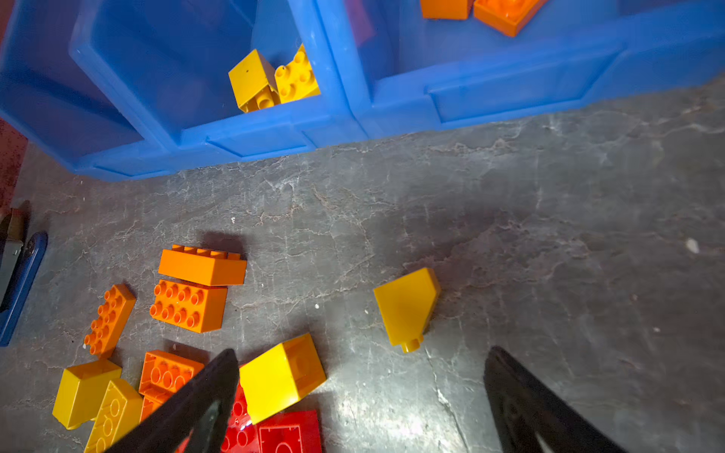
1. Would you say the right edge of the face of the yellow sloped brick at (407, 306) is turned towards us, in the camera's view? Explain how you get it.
Normal (right, down, forward): x=-0.37, y=-0.17, z=-0.91
Result: yes
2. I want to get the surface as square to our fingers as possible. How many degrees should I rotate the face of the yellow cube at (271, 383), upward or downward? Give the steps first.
Normal (right, down, forward): x=-0.36, y=-0.16, z=-0.92
Fingers: x=-0.02, y=-0.47, z=0.88
Result: turn it 38° down
